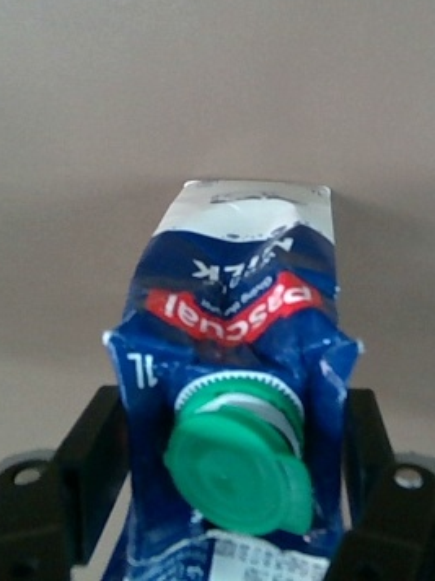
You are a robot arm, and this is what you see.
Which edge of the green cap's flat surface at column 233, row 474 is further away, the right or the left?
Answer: The left edge
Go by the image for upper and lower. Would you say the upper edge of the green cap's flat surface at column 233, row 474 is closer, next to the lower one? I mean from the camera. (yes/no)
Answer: Yes
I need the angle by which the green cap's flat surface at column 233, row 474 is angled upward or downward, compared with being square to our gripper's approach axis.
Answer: 12 deg downward
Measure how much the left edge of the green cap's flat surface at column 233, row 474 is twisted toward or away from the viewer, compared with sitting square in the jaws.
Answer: 14 deg away from the viewer
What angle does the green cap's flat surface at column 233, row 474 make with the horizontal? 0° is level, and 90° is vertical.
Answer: 14 deg
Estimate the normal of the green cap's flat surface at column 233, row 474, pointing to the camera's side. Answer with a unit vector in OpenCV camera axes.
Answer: (-0.33, 0.45, -0.83)
